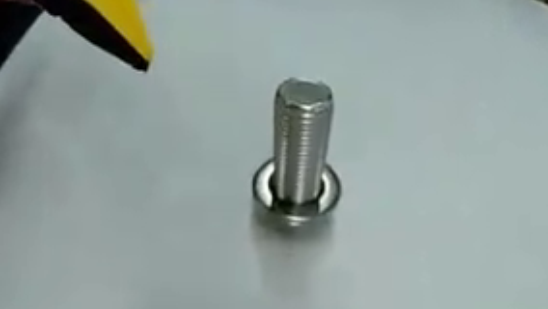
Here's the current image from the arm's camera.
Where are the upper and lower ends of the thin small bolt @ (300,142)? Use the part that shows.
(304,81) and (295,203)
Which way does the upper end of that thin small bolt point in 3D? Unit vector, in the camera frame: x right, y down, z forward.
[0.01, -0.72, -0.69]
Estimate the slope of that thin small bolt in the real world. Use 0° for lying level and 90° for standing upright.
88 degrees
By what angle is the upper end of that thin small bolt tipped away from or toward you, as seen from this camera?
toward me by 43 degrees
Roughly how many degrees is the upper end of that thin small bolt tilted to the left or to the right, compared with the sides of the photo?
to the right by 5 degrees
